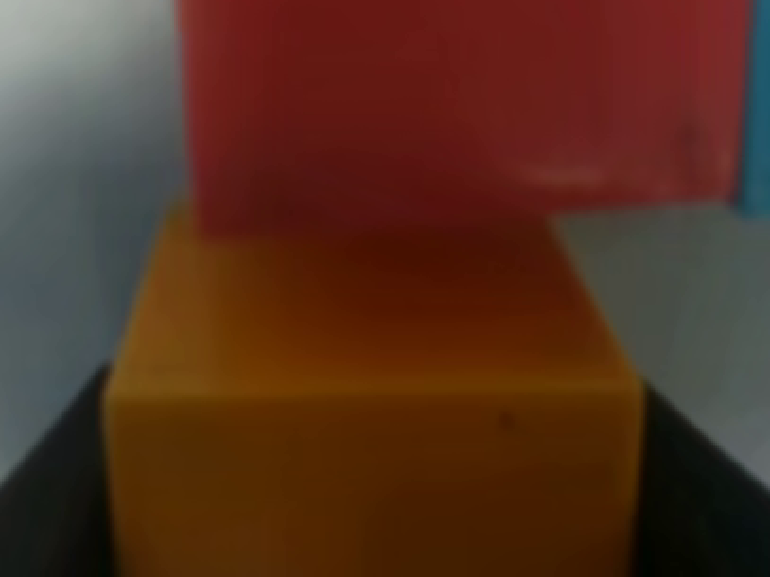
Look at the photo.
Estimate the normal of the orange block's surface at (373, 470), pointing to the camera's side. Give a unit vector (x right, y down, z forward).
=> [0.09, 0.37, -0.92]
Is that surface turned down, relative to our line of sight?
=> Yes.
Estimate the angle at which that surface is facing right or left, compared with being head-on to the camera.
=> 5 degrees right.
